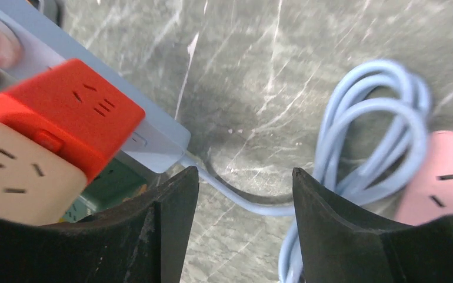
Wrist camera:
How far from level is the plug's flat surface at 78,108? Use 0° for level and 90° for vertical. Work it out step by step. Normal (right, down, forward): (0.57, -0.53, -0.63)
Up: (-0.59, 0.07, -0.80)
Result: 82°
